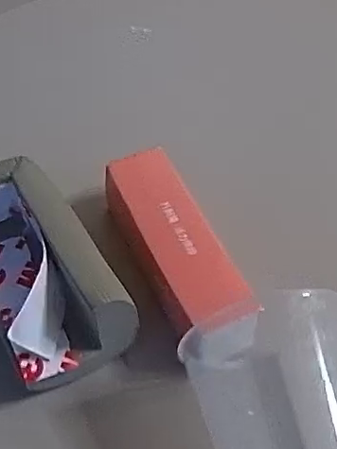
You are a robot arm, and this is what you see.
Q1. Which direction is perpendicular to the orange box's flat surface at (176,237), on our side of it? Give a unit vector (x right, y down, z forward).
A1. x=0.03, y=-0.63, z=-0.78

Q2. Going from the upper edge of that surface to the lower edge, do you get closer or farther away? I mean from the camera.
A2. closer

